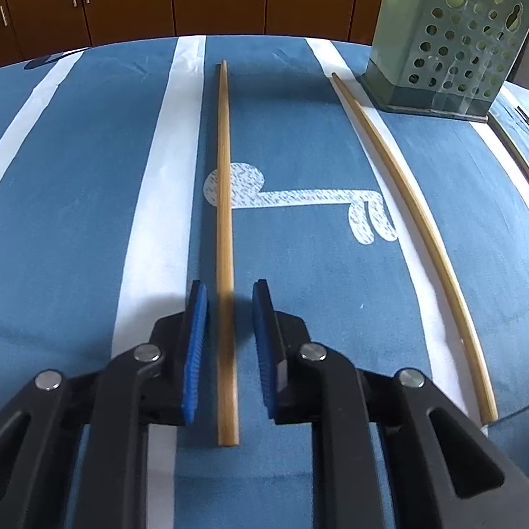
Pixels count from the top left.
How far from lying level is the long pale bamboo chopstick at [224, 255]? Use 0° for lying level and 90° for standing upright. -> 0°
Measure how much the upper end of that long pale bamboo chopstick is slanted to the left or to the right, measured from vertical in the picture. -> 1° left
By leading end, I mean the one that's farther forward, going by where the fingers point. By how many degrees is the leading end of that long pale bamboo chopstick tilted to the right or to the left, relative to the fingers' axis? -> 1° left
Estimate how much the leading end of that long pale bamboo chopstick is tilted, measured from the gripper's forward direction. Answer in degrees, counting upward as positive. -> 36
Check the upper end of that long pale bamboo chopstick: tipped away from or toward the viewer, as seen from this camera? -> Away
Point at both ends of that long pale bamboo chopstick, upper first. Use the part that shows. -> [223, 61] and [226, 447]
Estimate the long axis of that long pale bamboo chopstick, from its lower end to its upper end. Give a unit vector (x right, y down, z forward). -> [-0.08, -0.87, 0.49]
